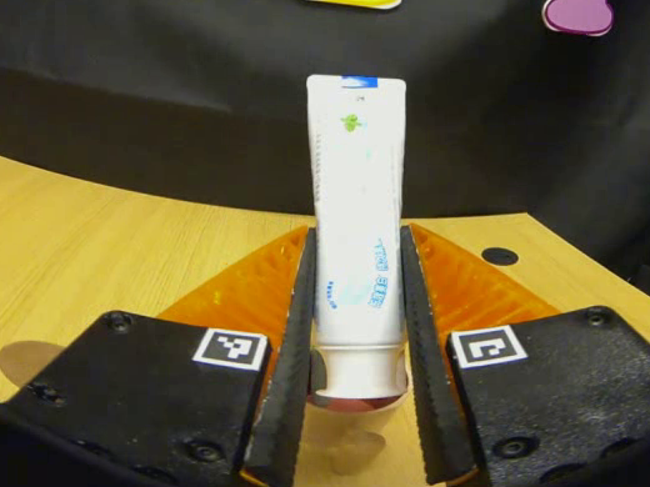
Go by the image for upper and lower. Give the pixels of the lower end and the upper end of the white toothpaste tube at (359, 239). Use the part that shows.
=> (360, 399) and (358, 75)
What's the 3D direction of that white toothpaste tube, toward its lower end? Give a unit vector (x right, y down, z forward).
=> x=-0.01, y=1.00, z=0.08
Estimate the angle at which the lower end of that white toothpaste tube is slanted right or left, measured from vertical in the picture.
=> 0 degrees
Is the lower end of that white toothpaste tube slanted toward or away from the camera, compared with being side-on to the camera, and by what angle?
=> 5 degrees away from the camera
